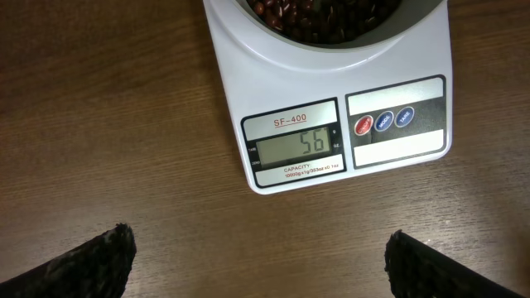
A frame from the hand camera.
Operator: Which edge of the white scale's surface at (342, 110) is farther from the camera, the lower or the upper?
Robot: Lower.
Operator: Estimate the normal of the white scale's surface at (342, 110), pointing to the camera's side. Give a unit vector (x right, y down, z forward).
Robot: [0.01, 0.30, -0.95]
